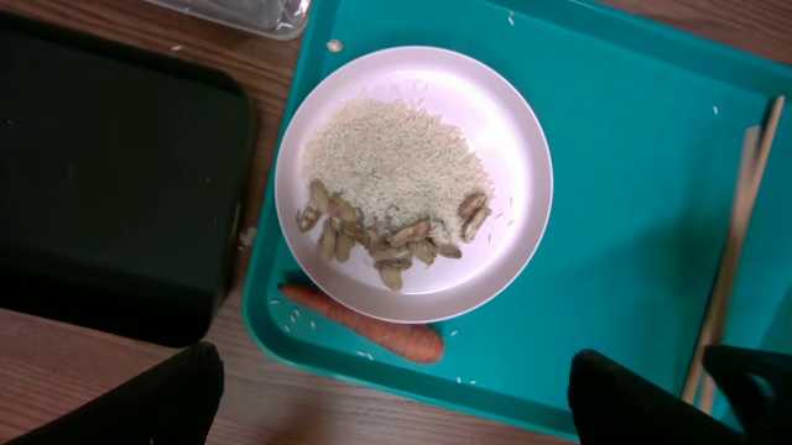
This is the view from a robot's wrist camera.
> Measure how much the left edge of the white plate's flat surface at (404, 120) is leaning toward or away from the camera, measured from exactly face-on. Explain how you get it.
Normal (right, down, forward): [0.04, 0.21, -0.98]
Result: toward the camera by 3 degrees
